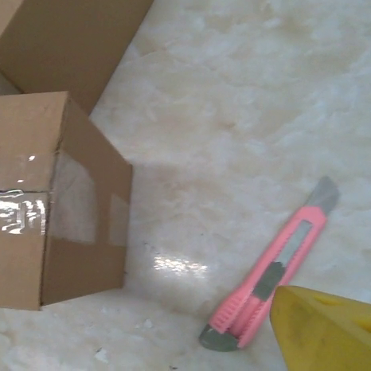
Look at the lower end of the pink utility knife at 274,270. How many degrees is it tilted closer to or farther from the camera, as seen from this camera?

10° closer.

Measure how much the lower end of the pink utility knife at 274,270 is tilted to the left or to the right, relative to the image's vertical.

35° left.

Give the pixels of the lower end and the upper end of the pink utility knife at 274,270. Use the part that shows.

213,355 and 336,181

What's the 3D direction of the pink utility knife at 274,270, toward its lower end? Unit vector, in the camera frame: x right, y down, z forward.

[-0.58, 0.78, -0.22]

